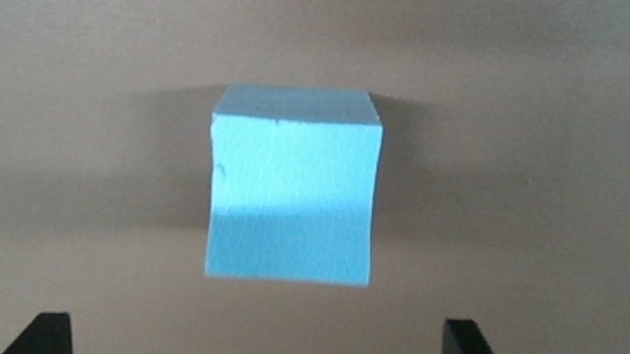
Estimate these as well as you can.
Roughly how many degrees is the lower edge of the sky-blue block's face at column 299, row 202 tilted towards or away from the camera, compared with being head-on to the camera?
18 degrees away
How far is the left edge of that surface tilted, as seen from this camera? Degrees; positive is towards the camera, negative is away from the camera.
3
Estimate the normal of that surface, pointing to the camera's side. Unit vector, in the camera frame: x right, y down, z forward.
x=0.07, y=0.27, z=-0.96
